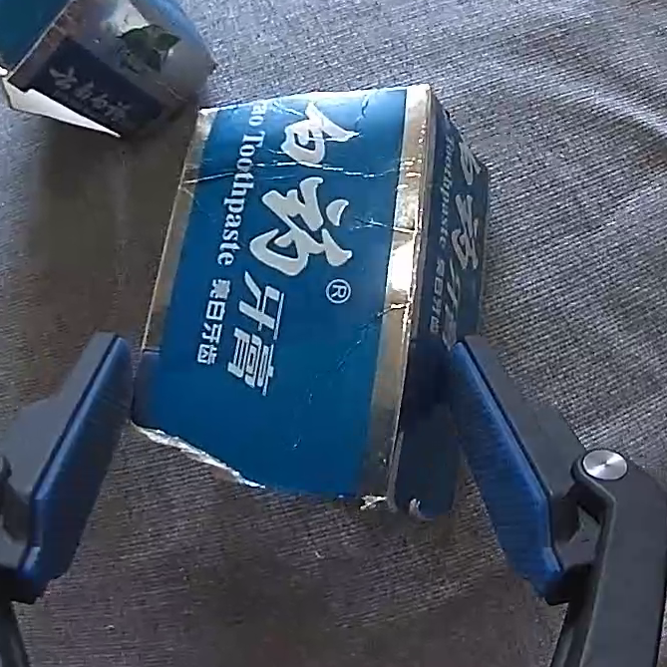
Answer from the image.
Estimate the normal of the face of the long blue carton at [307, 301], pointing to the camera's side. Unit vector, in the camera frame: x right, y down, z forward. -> x=-0.16, y=-0.20, z=-0.97
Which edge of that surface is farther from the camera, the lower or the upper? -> The upper edge.
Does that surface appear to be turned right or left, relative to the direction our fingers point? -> Left.
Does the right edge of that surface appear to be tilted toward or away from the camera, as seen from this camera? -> Toward the camera.
